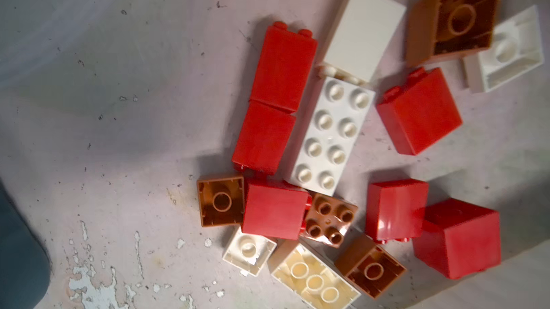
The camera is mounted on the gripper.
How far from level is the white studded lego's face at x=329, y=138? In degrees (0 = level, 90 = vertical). 1°
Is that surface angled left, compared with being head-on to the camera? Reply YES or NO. NO
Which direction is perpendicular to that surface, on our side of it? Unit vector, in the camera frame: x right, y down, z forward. (0.19, 0.12, -0.98)
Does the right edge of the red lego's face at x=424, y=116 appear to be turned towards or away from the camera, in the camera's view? Away
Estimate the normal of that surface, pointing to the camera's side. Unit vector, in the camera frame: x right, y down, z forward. (0.19, 0.08, -0.98)
